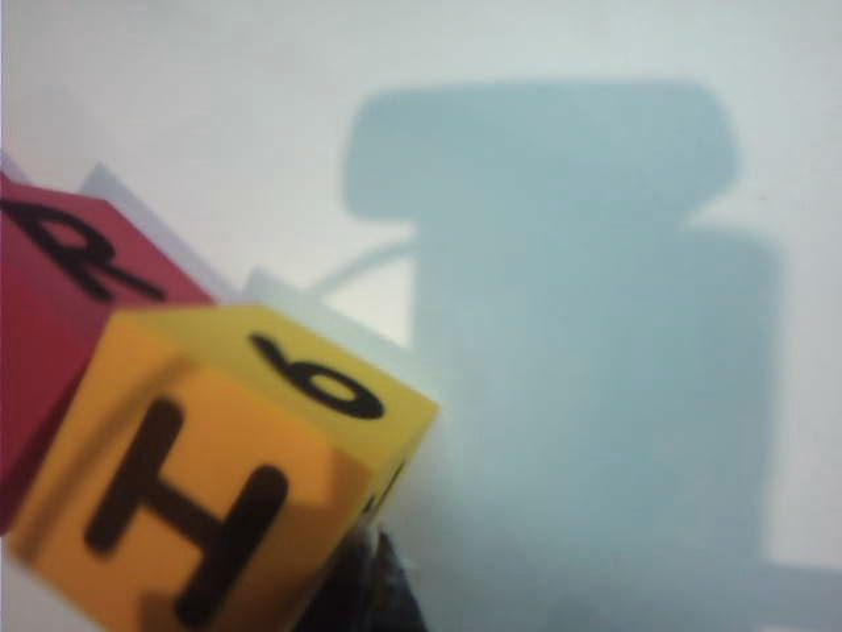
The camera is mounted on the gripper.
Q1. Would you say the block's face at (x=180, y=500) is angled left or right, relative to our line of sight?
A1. left

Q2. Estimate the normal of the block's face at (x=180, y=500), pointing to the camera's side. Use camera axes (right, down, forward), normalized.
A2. (-0.12, -0.04, -0.99)

